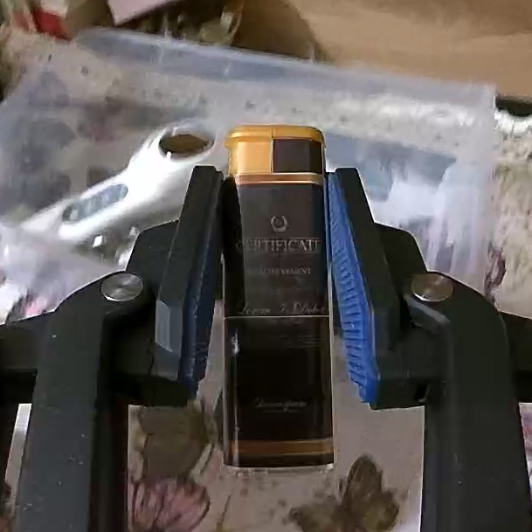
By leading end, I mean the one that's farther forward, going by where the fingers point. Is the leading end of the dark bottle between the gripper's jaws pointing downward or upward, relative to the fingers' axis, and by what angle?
up by 42 degrees
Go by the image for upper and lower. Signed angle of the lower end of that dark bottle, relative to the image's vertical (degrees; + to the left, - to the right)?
-1
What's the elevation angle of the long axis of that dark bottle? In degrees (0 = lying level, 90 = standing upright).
22 degrees
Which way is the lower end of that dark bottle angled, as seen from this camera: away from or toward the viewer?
toward
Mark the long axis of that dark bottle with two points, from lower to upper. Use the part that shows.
(281, 468) and (277, 126)
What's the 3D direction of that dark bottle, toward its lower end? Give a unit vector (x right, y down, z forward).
(0.00, 0.98, -0.19)
